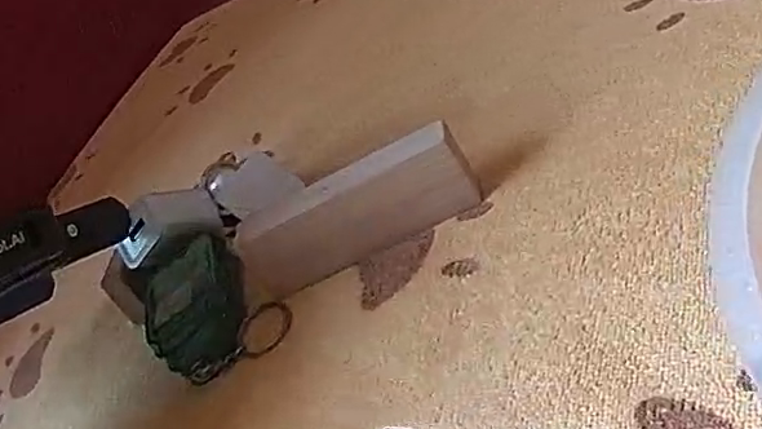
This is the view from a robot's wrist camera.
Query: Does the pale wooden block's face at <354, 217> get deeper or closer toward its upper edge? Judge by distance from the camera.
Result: closer
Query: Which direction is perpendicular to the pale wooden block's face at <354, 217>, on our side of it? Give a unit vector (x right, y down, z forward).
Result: [-0.02, 0.57, -0.82]
